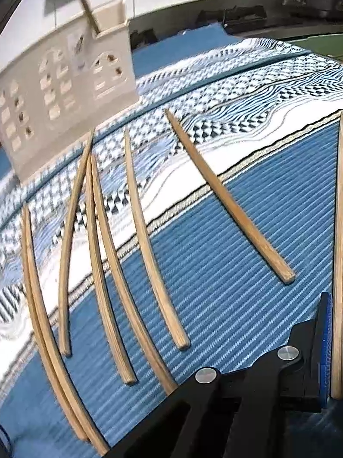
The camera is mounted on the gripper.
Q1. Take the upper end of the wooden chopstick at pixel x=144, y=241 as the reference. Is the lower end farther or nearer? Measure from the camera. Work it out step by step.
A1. Ends: lower x=185, y=349; upper x=126, y=128
Axis, upper to lower (right, down, forward): (0.27, 0.65, -0.71)
Result: Nearer.

